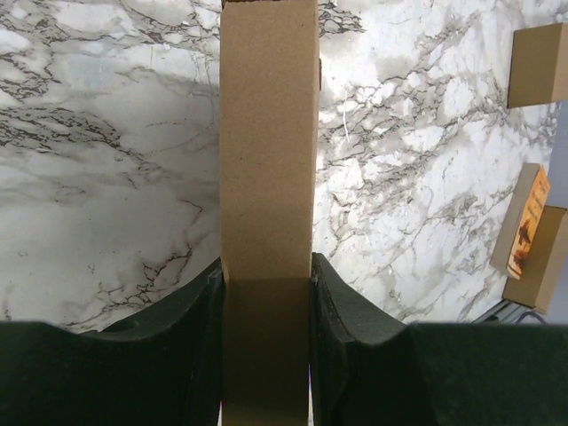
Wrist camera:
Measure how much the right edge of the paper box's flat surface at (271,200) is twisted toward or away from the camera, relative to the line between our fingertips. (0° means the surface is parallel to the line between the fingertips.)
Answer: 2 deg toward the camera.
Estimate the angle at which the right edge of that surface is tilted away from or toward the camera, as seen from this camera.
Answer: 4 deg toward the camera.
